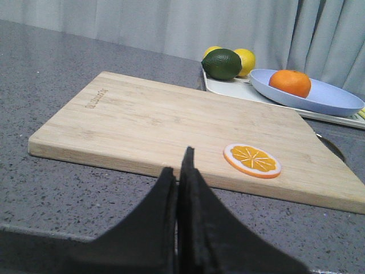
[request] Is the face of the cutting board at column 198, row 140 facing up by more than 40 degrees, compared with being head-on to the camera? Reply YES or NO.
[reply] YES
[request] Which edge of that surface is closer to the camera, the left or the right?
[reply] the left edge
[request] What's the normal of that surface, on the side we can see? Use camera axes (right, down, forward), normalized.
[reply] x=0.20, y=-0.87, z=-0.45
